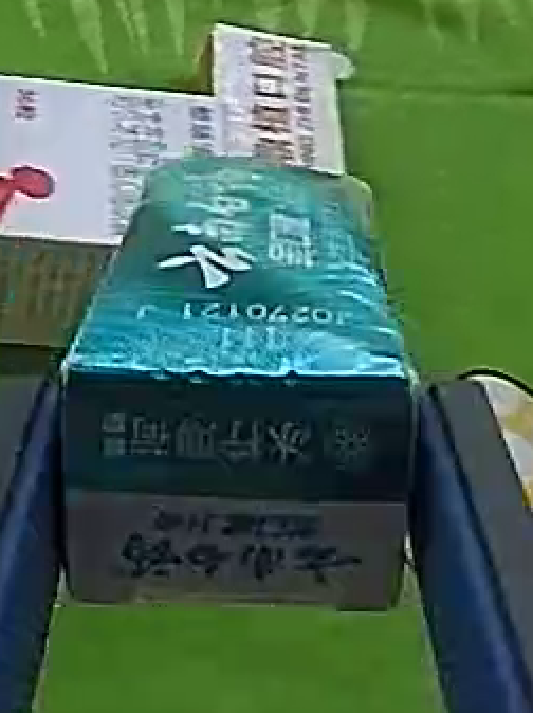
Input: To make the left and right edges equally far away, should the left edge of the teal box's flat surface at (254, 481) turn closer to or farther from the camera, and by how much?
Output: turn it farther from the camera by 2 degrees
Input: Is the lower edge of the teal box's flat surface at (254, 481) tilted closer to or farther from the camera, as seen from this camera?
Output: farther
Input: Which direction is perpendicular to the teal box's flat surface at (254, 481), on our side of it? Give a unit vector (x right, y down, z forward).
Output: x=0.04, y=0.41, z=-0.91
